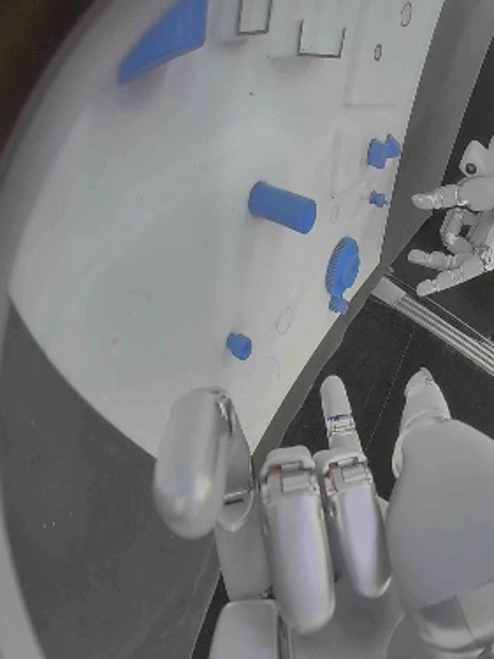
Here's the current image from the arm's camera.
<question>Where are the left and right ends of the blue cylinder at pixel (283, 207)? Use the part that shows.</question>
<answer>(250, 197) and (316, 219)</answer>
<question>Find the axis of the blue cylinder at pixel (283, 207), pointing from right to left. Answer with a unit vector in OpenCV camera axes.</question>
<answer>x=-0.74, y=-0.33, z=0.58</answer>
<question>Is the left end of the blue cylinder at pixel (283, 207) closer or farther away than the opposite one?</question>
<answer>farther away</answer>
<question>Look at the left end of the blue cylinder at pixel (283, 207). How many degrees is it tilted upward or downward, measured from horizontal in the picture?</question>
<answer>upward by 18°</answer>
